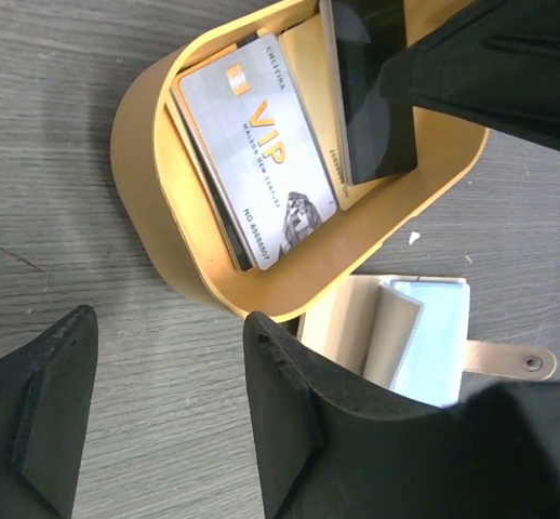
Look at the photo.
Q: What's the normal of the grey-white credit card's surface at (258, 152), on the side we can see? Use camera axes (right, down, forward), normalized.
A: [0.68, 0.10, -0.73]
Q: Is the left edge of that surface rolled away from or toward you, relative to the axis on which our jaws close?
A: Toward me.
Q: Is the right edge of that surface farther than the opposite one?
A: Yes.
